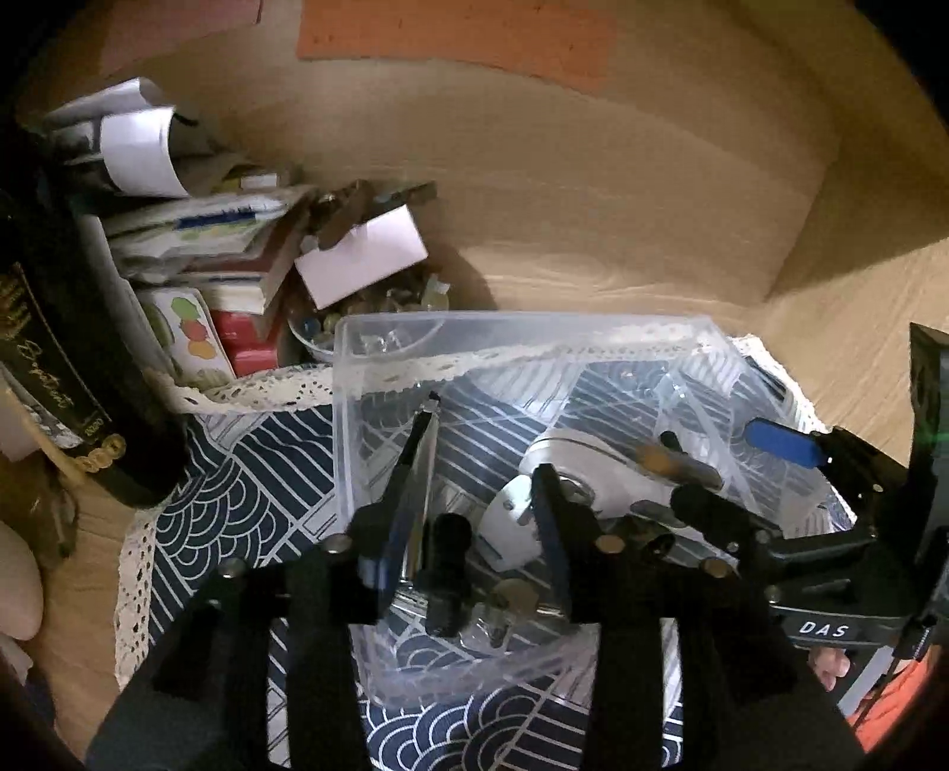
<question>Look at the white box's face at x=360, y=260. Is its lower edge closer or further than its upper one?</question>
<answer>further</answer>
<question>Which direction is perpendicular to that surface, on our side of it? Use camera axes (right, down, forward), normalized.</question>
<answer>(0.22, 0.51, -0.83)</answer>
